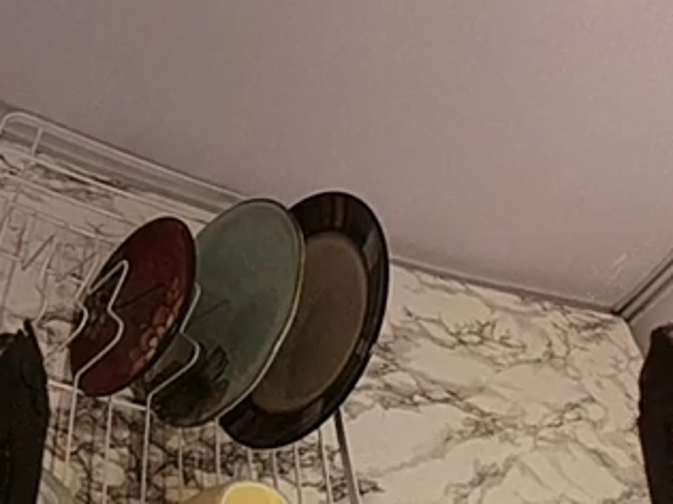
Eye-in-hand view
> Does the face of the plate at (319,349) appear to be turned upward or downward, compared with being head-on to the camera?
upward
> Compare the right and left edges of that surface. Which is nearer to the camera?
the right edge
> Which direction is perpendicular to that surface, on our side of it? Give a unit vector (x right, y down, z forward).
x=-0.74, y=-0.40, z=-0.55
